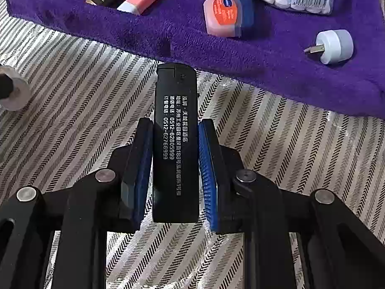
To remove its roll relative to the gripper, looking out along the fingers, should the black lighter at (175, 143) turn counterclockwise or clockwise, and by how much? Turn it clockwise by 2°
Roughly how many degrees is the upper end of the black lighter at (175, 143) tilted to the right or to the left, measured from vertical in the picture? To the left by 1°
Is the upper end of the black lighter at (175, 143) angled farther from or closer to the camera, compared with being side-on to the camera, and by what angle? Farther from the camera by 11°
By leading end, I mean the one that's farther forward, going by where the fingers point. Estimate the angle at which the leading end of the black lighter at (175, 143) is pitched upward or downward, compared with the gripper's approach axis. Upward by 47°
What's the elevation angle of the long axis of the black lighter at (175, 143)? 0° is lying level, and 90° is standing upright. 4°
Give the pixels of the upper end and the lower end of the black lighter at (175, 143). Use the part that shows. (174, 63) and (177, 222)
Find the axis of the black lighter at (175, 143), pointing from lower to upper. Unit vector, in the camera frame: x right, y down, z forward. [-0.04, -0.99, 0.17]
